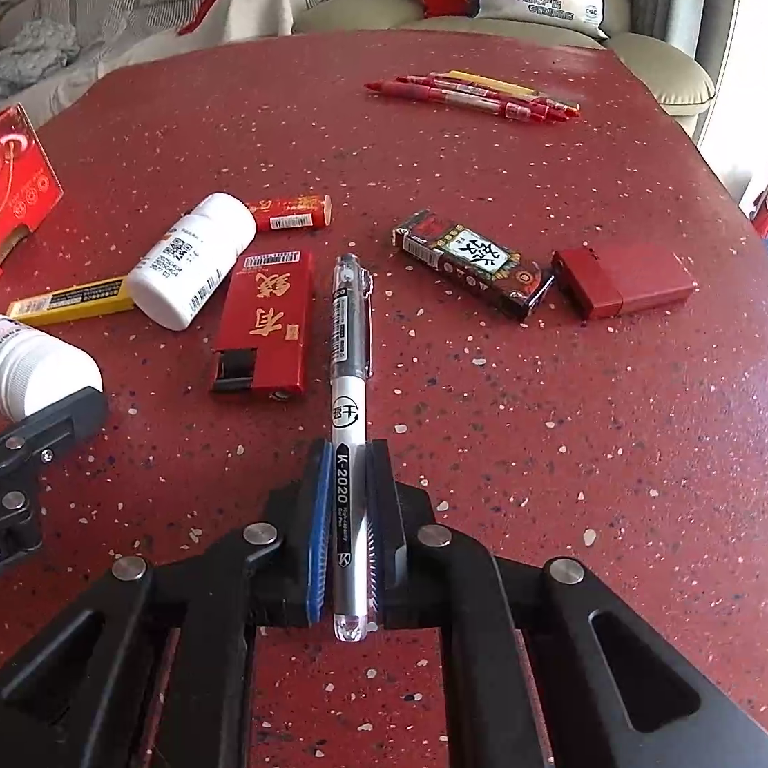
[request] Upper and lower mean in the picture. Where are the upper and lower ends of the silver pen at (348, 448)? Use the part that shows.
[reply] (348, 253) and (348, 641)
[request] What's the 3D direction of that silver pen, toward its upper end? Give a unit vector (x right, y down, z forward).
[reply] (-0.05, -0.85, 0.52)
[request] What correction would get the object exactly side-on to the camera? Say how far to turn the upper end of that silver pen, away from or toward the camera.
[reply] Turn it 29° toward the camera
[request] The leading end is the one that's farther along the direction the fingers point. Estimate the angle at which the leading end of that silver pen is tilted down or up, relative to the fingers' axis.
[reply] 38° up
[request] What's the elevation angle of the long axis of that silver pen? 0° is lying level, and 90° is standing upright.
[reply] 2°
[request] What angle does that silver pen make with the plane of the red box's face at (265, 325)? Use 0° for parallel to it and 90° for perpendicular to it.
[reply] 2°
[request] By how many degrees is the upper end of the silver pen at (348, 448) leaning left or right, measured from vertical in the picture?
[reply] 0°
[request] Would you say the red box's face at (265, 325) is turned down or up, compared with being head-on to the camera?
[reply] Up
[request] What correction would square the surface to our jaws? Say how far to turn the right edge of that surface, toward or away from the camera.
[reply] Turn it 6° away from the camera
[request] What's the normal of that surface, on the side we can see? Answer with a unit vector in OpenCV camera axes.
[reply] (-0.03, -0.50, -0.87)
